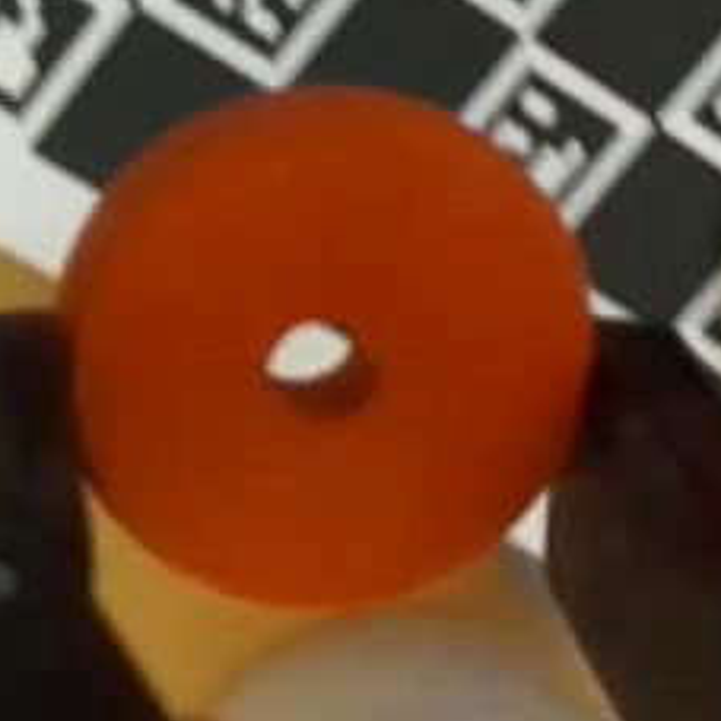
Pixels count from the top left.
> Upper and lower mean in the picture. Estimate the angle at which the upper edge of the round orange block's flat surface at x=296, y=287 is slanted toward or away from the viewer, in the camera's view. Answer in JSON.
{"direction": "toward", "degrees": 11}
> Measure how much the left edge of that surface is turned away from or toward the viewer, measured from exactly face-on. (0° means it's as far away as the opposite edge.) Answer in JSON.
{"direction": "toward", "degrees": 4}
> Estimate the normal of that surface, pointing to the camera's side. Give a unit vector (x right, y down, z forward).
[0.09, 0.22, -0.97]
